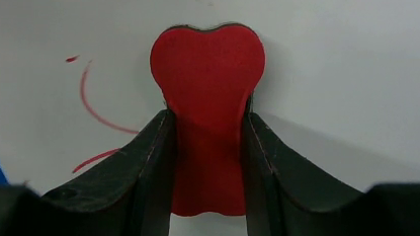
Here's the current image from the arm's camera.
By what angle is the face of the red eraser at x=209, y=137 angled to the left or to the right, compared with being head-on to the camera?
To the right by 6°.
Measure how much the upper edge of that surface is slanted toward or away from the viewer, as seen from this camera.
Toward the viewer by 23°.
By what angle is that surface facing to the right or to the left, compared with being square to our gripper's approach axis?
To the right by 6°.
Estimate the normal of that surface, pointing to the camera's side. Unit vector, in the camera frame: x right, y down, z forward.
(0.09, 0.35, -0.93)
